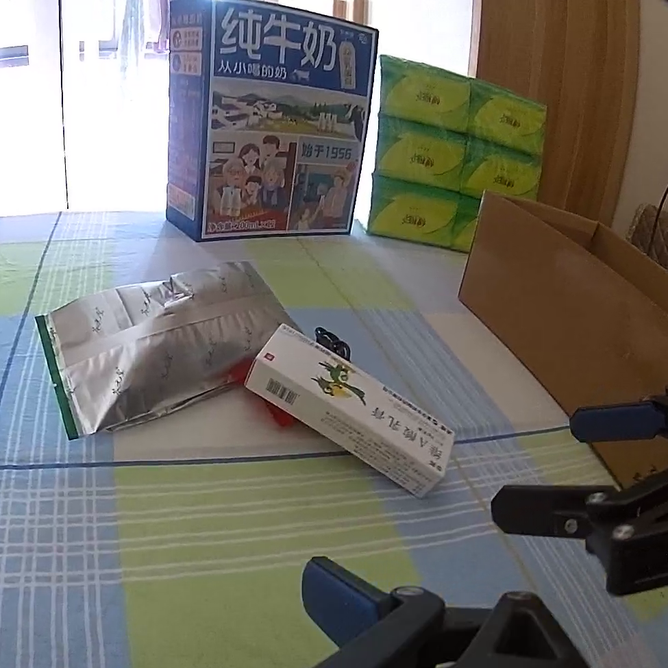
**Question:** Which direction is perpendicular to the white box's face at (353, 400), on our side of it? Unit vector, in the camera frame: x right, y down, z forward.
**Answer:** x=0.36, y=-0.69, z=-0.63

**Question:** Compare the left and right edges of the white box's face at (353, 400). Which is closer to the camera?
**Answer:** Left.

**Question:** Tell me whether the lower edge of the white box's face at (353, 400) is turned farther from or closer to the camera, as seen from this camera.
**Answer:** Closer.

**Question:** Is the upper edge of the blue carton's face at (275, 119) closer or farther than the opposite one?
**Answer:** Closer.

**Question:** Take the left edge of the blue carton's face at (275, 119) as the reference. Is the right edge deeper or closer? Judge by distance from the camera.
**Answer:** Deeper.

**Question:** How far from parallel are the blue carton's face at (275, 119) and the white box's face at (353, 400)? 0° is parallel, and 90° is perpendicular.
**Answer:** 74°.

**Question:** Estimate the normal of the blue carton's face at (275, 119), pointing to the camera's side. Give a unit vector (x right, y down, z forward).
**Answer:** x=0.58, y=0.50, z=-0.64

